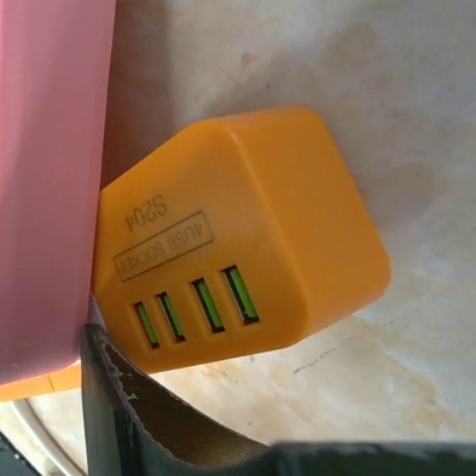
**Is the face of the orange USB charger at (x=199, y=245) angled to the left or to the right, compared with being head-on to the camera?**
Left.

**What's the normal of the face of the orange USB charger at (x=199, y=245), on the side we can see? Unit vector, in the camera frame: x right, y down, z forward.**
(-0.54, 0.25, -0.81)

